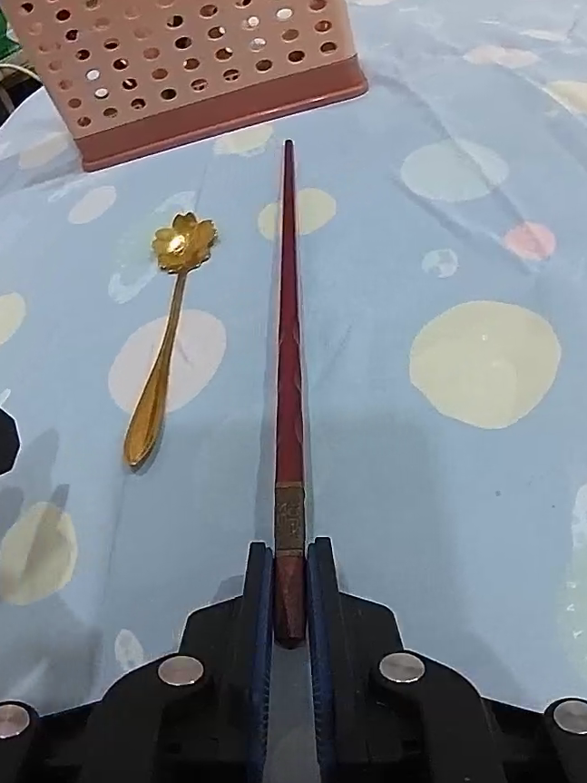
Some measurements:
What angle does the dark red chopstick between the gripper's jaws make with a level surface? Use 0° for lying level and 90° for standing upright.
3°.

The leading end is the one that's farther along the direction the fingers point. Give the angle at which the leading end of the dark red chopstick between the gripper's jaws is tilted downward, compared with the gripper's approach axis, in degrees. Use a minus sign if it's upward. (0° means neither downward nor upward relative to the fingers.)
-37

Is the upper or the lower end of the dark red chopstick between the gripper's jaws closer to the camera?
Lower.

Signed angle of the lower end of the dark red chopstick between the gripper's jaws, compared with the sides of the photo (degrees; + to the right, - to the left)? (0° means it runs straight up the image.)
1

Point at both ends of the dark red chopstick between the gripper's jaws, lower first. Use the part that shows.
(292, 648) and (287, 141)

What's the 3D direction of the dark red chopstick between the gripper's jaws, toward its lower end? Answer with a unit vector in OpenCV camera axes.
[0.01, 0.75, -0.66]

